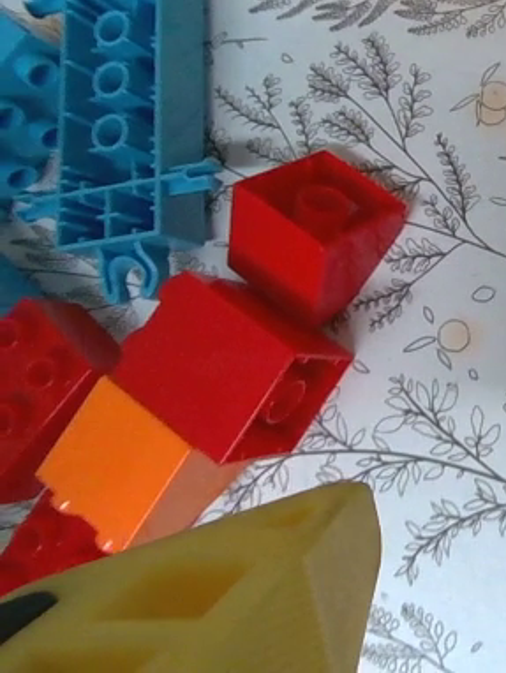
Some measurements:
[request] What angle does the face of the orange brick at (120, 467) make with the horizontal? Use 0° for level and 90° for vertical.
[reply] 1°.
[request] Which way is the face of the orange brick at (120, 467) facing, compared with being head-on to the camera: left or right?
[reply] Left.
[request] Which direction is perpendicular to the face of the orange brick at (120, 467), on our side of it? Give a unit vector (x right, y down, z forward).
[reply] [-0.53, -0.06, -0.84]
